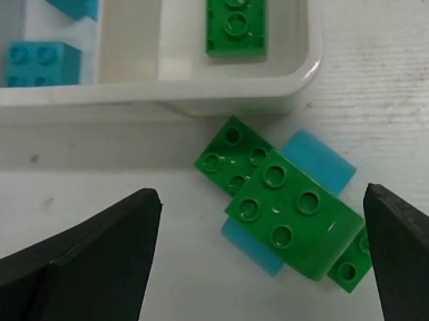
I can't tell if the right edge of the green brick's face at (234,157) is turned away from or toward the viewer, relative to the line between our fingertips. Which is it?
Toward the viewer.

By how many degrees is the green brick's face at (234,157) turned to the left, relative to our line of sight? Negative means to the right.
20

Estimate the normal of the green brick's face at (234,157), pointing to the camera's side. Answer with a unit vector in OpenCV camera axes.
x=-0.38, y=-0.10, z=-0.92

